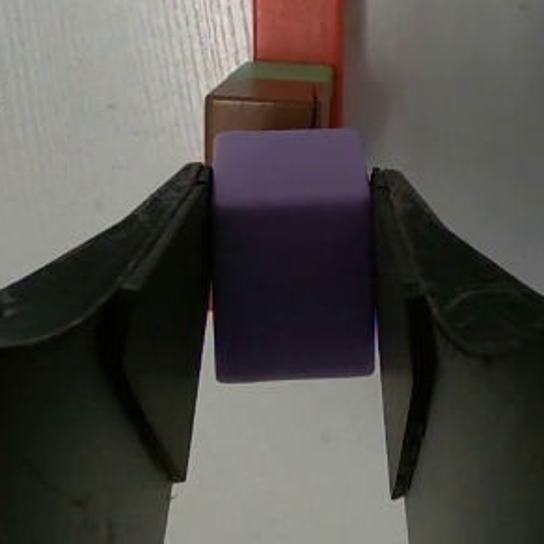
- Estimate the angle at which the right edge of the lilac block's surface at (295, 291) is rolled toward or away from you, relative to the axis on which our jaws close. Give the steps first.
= Normal (right, down, forward): x=0.03, y=0.42, z=-0.91
Line between the fingertips: x=1.00, y=0.01, z=-0.08
Result: 6 deg away from me
